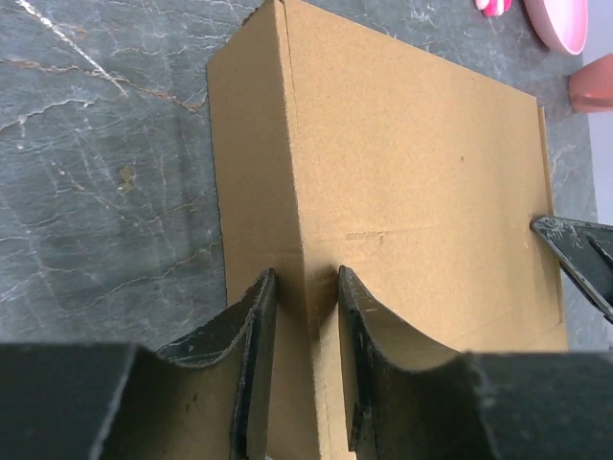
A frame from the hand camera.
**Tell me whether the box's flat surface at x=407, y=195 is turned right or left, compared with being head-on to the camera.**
right

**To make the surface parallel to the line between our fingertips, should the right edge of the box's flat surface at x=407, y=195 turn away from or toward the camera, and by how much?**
turn it toward the camera by 40°

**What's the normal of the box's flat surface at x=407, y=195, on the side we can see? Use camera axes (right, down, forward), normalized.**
[0.63, -0.06, -0.77]

